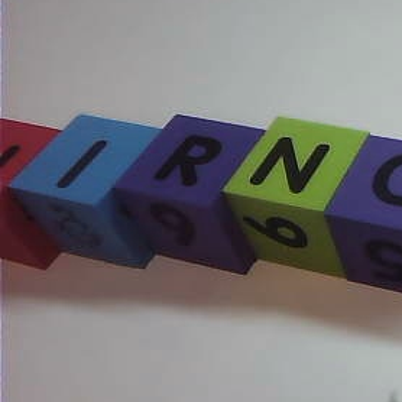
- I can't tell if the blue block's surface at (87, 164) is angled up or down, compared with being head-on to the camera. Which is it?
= Up.
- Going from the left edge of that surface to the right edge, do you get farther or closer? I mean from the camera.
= Closer.
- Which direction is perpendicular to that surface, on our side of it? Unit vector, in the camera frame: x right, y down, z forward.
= [-0.34, -0.65, -0.68]
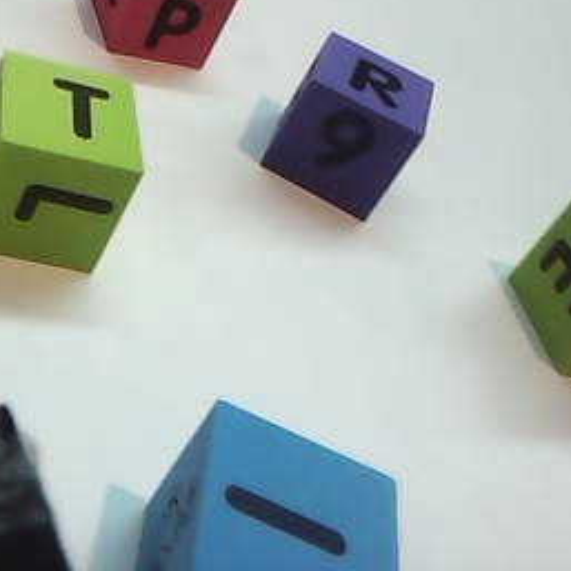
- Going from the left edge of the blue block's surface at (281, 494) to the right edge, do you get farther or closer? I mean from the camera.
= Farther.
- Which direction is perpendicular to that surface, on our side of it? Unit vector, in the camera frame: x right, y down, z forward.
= [0.43, -0.66, -0.61]
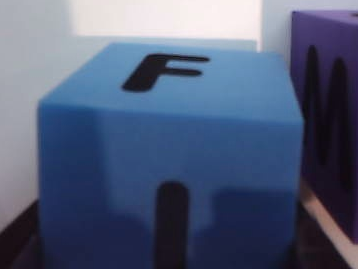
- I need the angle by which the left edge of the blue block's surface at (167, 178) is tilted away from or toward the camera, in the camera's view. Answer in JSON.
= {"direction": "away", "degrees": 6}
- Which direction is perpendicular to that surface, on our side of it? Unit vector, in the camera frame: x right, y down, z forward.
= [-0.08, 0.38, -0.92]
